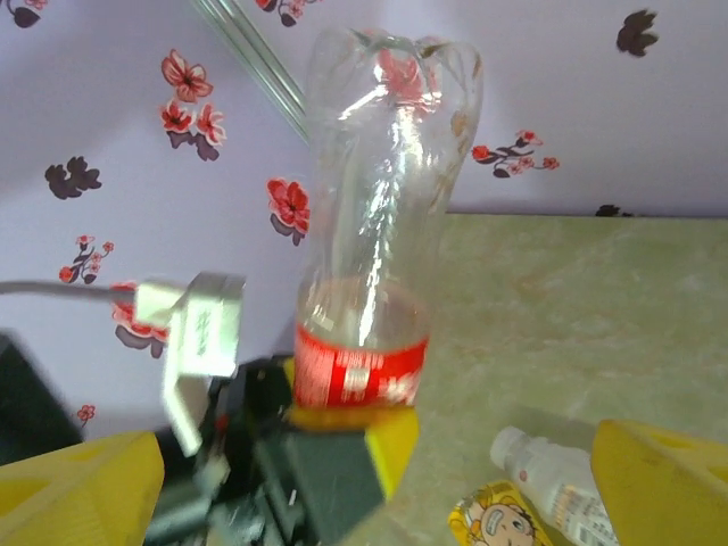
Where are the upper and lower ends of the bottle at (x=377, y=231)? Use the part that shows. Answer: (x=408, y=35) and (x=347, y=413)
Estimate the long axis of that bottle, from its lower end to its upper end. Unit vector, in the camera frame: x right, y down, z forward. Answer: x=0.15, y=-0.96, z=-0.25
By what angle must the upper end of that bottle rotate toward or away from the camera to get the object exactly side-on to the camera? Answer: turn it 11 degrees away from the camera
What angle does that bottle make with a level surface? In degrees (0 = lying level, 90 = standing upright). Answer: 40 degrees
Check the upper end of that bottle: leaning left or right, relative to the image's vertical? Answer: right
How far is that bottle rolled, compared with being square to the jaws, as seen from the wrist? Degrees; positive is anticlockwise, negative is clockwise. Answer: -10
